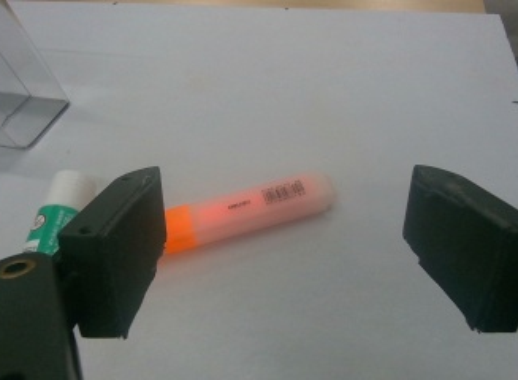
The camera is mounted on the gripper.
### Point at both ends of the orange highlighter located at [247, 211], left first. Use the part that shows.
[160, 235] and [332, 188]

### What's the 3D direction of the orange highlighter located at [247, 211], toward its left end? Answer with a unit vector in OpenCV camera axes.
[-0.96, 0.26, -0.11]

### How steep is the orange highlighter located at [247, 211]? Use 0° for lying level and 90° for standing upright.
1°

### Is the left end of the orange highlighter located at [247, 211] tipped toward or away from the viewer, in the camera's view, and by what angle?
toward by 4°

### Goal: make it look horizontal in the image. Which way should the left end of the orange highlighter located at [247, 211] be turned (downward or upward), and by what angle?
turn it up by 15°

